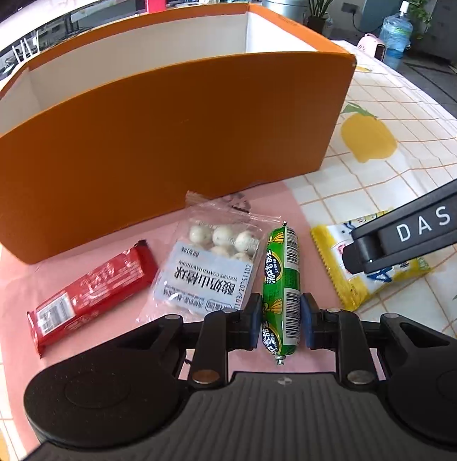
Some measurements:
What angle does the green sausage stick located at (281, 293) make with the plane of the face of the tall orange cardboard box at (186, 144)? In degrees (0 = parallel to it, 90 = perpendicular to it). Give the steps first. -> Ends: upper (284, 222); lower (279, 364)
Axis, lower to upper (right, down, forward): (0.14, -0.84, 0.53)
Other normal: (0.34, 0.78, -0.52)
Result: 62°
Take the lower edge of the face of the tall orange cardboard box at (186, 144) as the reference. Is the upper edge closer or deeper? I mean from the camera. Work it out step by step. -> Normal (right, down, forward): (0.34, 0.78, -0.52)
Result: closer
